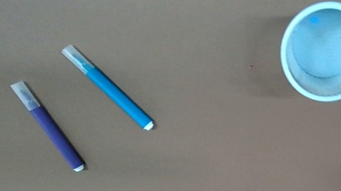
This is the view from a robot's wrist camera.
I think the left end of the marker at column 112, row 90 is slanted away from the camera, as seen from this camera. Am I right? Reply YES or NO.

YES

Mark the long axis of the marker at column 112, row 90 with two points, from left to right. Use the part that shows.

column 65, row 47 and column 151, row 127

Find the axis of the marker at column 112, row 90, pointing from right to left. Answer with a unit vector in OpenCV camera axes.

(-0.70, -0.71, 0.11)

